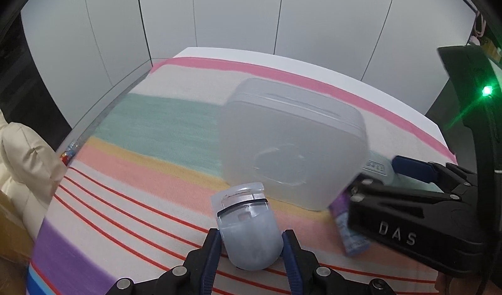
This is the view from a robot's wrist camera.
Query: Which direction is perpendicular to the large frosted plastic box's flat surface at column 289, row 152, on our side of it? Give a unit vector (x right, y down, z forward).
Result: x=-0.32, y=0.69, z=-0.65
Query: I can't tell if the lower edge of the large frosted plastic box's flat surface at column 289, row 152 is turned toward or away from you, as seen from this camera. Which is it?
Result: Away.
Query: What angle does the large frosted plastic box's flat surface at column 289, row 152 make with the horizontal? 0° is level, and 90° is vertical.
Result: 88 degrees.
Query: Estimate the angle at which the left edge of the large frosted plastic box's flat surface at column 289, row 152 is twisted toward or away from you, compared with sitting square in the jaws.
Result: 19 degrees away.
